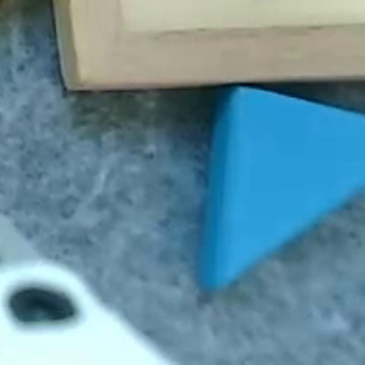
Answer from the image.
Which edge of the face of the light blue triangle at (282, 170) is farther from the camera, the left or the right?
The right edge

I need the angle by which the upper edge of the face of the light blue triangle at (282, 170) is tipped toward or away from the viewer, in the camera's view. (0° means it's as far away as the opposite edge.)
Away from the viewer by 4 degrees

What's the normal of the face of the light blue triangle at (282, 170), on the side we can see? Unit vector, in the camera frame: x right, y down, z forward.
x=0.34, y=-0.04, z=-0.94

